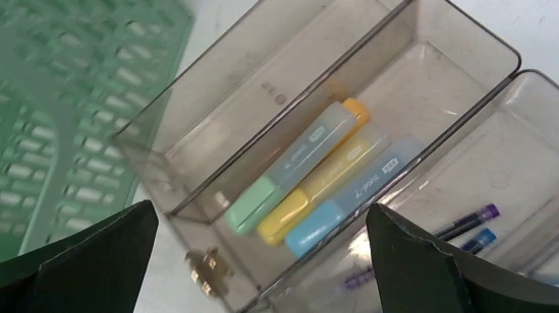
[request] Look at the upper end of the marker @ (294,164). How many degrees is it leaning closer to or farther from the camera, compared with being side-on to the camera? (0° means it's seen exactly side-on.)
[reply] Farther by 3°
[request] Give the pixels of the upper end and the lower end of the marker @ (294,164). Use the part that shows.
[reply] (357,101) and (231,227)
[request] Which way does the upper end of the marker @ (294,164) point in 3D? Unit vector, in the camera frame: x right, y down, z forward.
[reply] [0.71, -0.71, 0.04]
